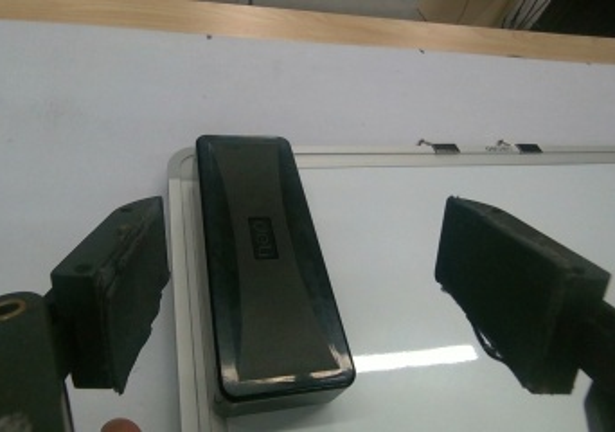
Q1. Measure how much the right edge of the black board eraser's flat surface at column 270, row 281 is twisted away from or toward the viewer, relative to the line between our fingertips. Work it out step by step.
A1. Normal (right, down, forward): (0.24, -0.59, -0.77)
Line between the fingertips: (0.99, 0.00, 0.11)
Result: 9 degrees away

